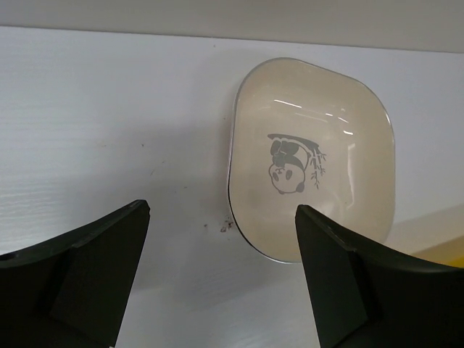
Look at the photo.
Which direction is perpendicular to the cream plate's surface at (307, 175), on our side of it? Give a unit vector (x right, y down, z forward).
[0.37, -0.10, -0.92]
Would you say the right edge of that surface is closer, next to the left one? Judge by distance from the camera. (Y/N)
N
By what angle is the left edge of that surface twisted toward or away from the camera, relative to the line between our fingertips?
Toward the camera by 22 degrees
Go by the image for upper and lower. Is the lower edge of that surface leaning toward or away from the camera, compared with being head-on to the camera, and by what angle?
Toward the camera by 7 degrees
